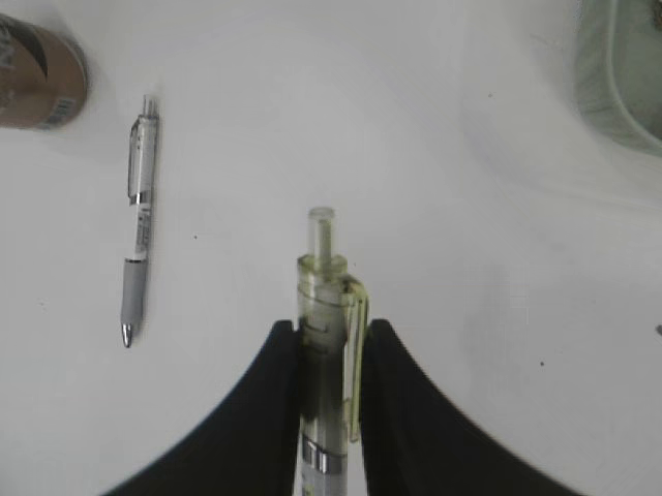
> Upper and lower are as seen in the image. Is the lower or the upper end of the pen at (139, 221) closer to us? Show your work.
Ends: upper (146, 96); lower (132, 347)
Axis, lower to upper (right, down, forward): [0.12, -0.97, -0.19]
Result: Upper.
